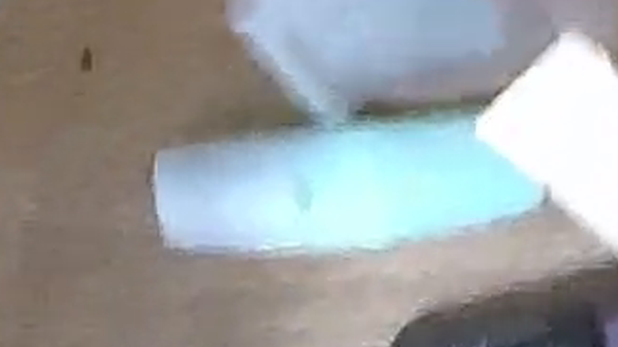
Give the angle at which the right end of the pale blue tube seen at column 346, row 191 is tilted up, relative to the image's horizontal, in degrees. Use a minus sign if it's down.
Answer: 6
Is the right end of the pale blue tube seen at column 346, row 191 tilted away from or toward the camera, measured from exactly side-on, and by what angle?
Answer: Toward the camera by 7°.
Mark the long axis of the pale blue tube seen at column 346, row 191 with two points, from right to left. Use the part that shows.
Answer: column 536, row 162 and column 154, row 205
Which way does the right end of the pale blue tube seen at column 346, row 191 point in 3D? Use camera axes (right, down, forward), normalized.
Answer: x=0.98, y=-0.14, z=-0.14
